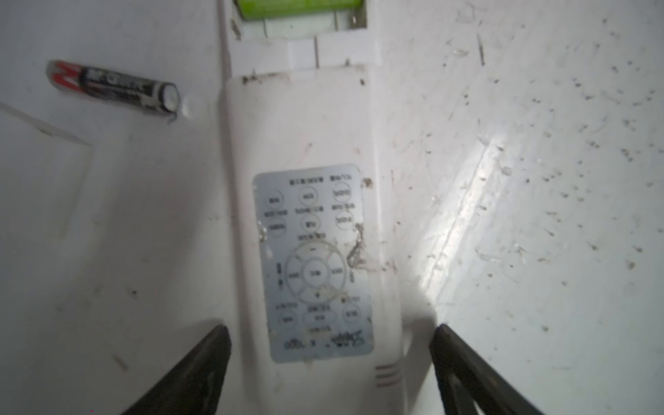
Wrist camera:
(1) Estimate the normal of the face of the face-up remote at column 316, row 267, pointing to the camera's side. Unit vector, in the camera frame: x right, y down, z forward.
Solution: [0.04, 0.08, -1.00]
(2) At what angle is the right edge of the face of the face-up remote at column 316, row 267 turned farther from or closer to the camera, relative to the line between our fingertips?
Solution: 1 degree farther.
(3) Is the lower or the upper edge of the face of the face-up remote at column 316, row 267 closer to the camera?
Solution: Upper.
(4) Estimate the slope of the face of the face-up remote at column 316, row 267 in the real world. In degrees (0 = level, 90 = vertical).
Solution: 3 degrees.
